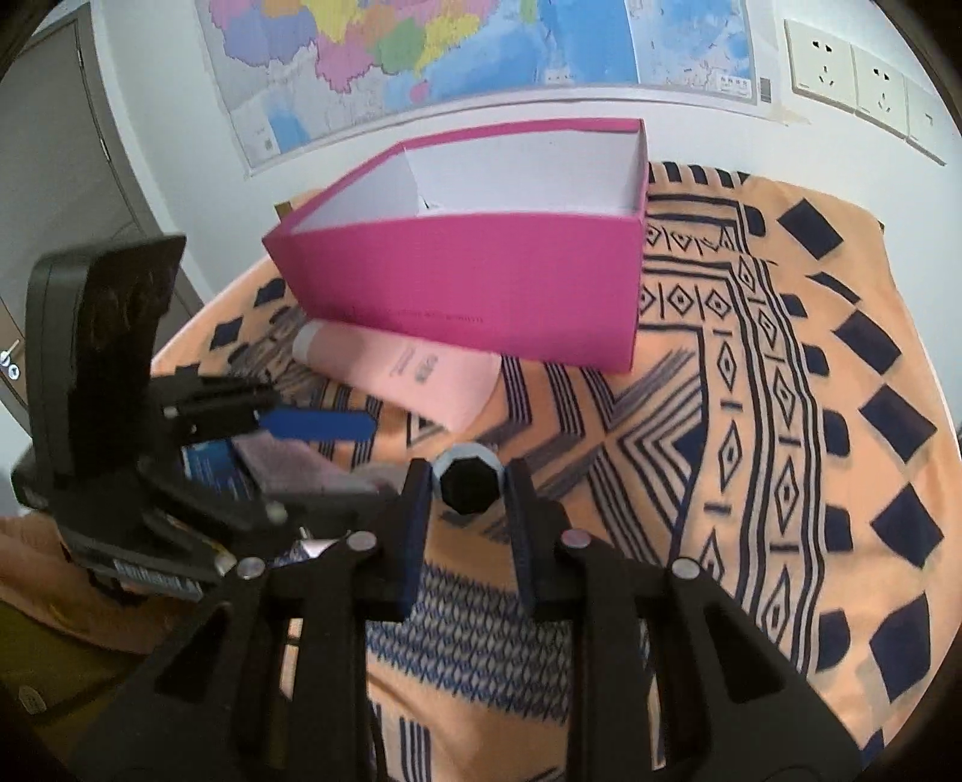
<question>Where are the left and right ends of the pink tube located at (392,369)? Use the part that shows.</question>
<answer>(295,333) and (490,405)</answer>
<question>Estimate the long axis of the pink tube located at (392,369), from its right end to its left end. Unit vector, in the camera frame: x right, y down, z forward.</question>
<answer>x=-0.89, y=-0.31, z=0.34</answer>
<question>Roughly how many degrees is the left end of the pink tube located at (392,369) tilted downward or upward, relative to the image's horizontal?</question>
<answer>20 degrees up</answer>
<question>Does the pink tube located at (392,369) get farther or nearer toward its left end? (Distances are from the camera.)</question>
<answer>farther</answer>
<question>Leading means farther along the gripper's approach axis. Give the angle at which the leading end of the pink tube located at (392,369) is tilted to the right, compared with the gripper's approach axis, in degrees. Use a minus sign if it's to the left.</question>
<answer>-63</answer>
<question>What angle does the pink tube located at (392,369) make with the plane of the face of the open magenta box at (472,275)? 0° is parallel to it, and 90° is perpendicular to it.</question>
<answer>4 degrees</answer>
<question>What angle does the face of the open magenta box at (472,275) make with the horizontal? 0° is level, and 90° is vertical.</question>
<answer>87 degrees</answer>
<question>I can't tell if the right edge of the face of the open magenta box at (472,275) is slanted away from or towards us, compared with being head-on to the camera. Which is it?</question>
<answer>towards</answer>
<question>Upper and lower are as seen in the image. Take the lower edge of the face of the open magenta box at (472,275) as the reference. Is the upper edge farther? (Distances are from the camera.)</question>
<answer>no</answer>
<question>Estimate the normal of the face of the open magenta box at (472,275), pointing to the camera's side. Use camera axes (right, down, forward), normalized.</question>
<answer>x=-0.38, y=0.77, z=-0.52</answer>
